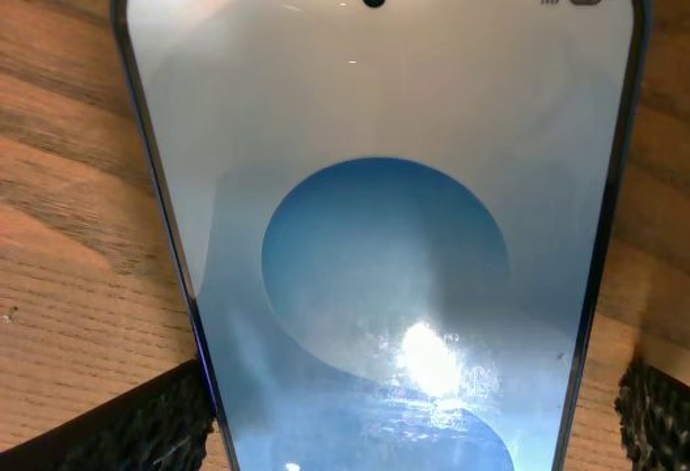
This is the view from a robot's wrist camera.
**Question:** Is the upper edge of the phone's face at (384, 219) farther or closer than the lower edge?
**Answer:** Closer.

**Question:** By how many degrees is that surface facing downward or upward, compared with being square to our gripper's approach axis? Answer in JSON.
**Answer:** {"direction": "up", "degrees": 1}

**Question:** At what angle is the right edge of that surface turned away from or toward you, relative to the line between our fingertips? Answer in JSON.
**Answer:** {"direction": "toward", "degrees": 2}

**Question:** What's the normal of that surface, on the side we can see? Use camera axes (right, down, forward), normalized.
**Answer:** [-0.20, 0.42, -0.89]

